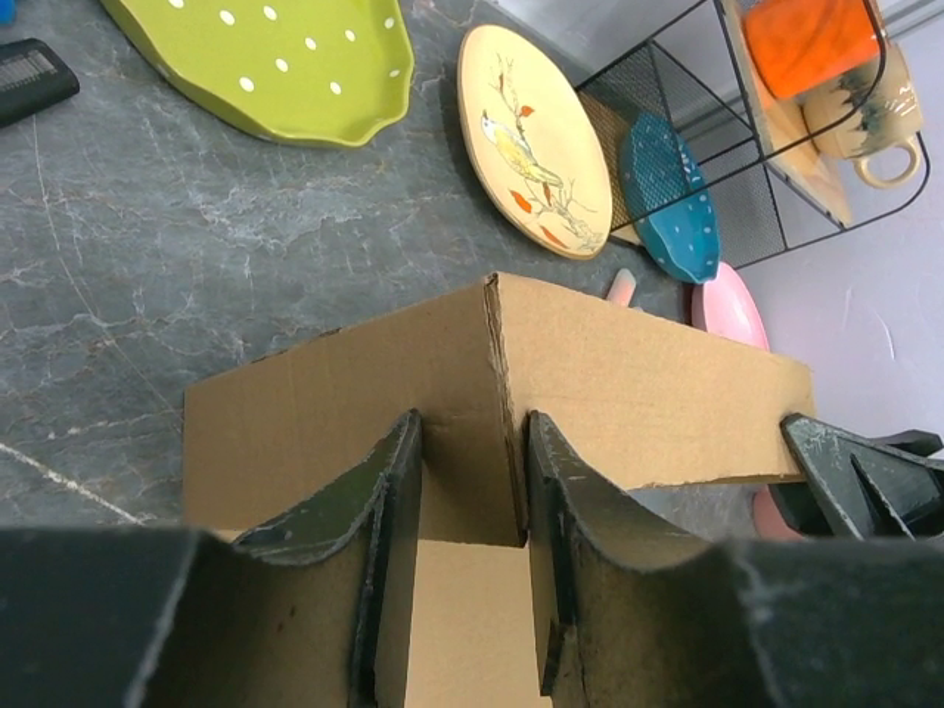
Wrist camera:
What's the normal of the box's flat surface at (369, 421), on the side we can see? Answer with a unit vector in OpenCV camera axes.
x=-0.67, y=-0.05, z=-0.74
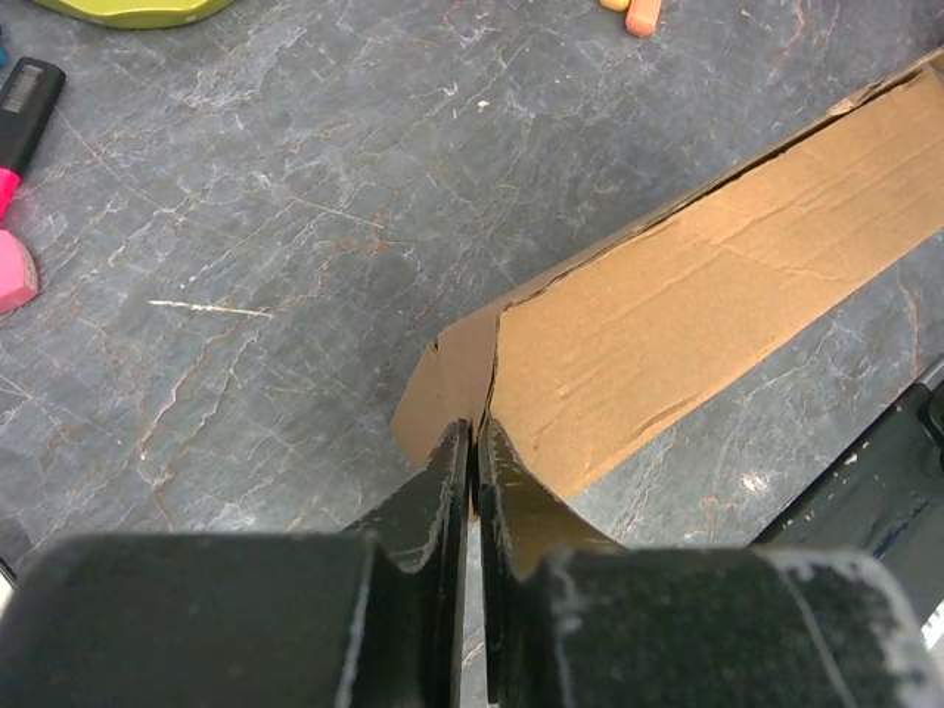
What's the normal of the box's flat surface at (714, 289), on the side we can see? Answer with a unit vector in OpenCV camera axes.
x=0.17, y=-0.26, z=-0.95
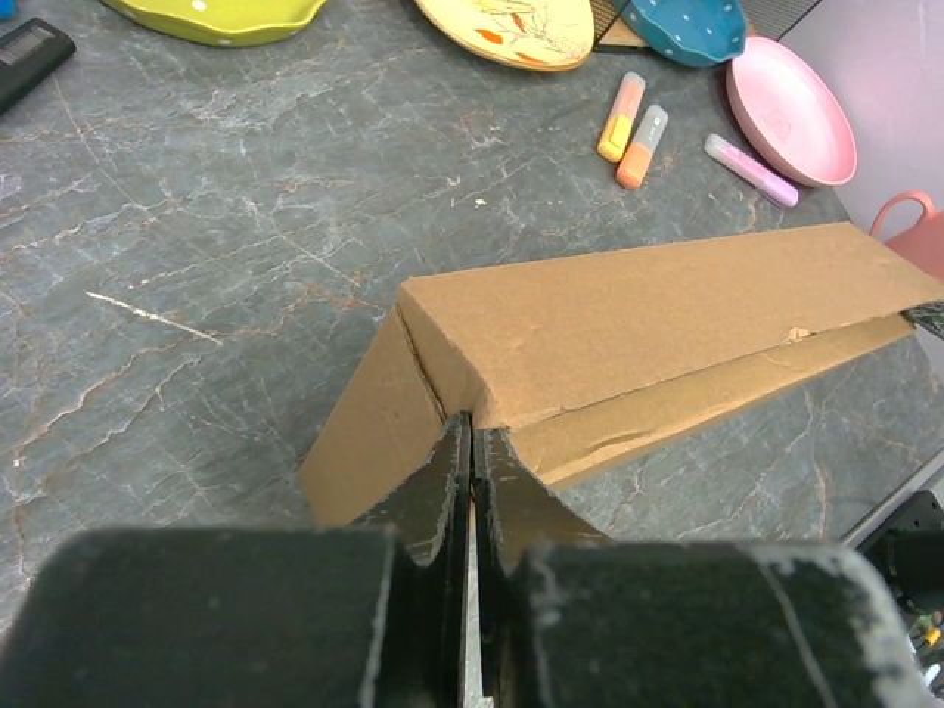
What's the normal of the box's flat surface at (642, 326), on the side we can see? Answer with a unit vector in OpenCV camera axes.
x=0.26, y=-0.68, z=-0.69
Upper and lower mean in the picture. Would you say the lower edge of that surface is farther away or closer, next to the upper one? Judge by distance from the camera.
Closer.
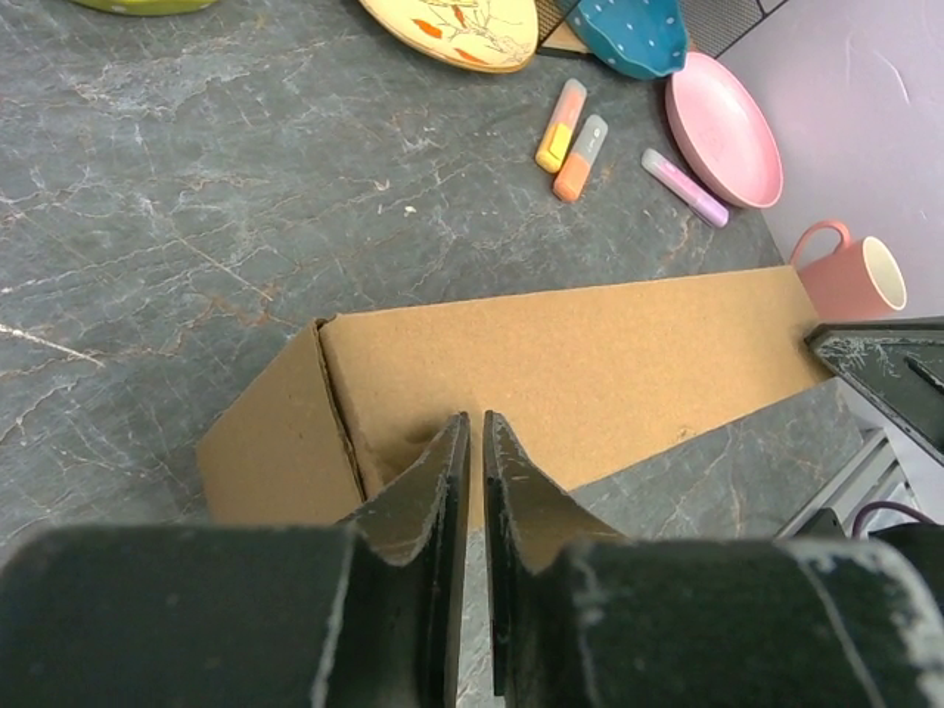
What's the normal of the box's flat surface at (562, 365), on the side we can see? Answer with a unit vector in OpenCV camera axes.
x=0.51, y=-0.34, z=-0.79
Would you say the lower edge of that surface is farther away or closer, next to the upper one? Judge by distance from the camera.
Closer.
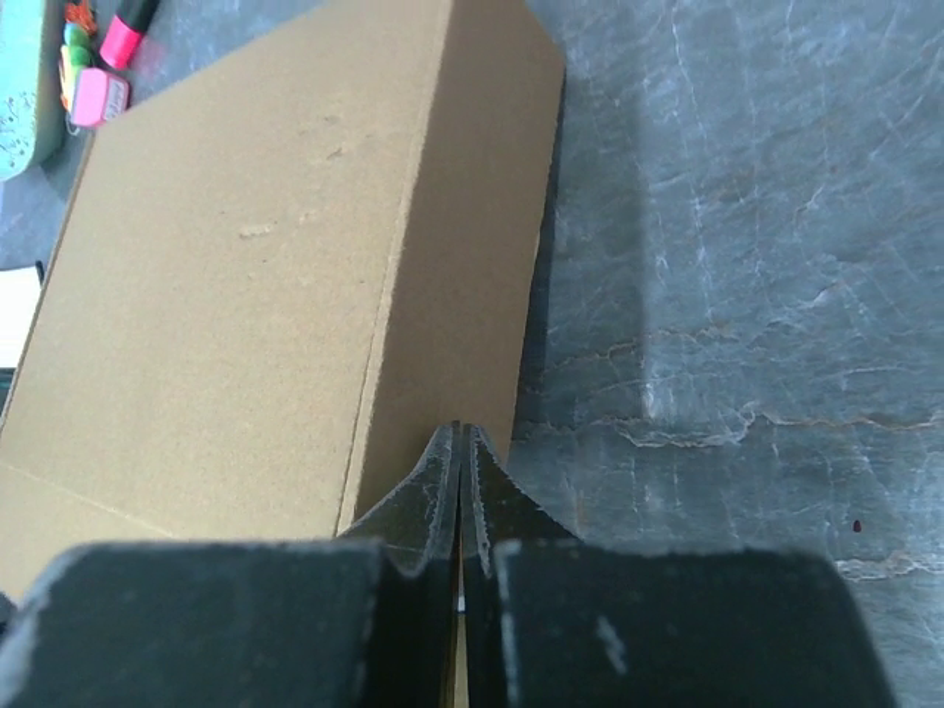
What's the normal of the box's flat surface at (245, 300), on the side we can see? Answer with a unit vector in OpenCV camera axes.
x=-0.58, y=-0.23, z=-0.79
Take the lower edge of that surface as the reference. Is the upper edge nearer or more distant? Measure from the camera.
More distant.
